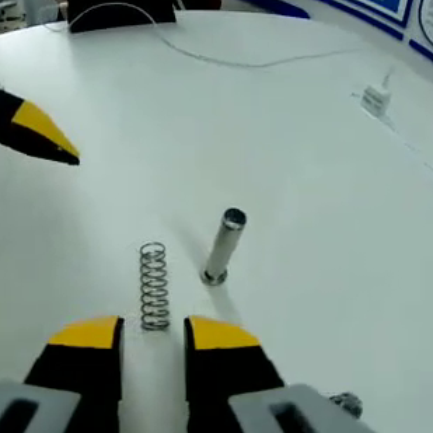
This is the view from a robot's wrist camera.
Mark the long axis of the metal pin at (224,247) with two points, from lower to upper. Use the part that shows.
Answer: (208,284) and (238,209)
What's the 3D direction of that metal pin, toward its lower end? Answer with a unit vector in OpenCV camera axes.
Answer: x=-0.18, y=0.62, z=0.76
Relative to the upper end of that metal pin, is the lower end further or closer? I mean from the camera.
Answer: Further.
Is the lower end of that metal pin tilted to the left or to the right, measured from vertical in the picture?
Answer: Left.
